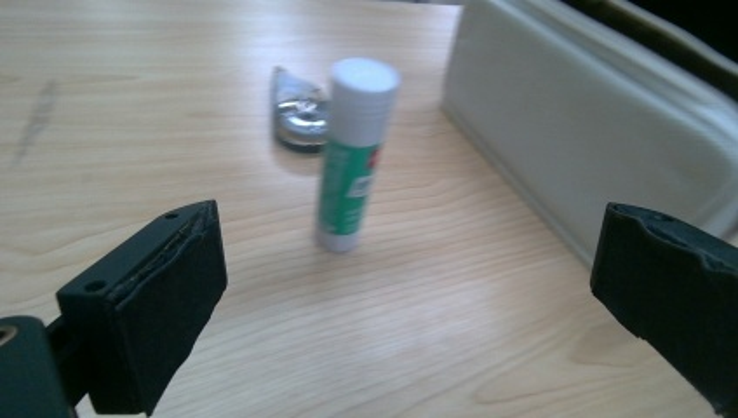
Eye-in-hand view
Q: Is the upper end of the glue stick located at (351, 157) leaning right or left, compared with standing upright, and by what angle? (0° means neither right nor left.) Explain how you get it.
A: Ends: upper (370, 59); lower (333, 251)
Axis, lower to upper (right, down, forward): [0.19, -0.71, -0.68]
Up: [0.18, -0.68, -0.71]
Result: 0°
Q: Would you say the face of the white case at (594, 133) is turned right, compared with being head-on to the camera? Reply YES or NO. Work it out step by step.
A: Normal (right, down, forward): [-0.91, 0.24, -0.34]
Result: NO
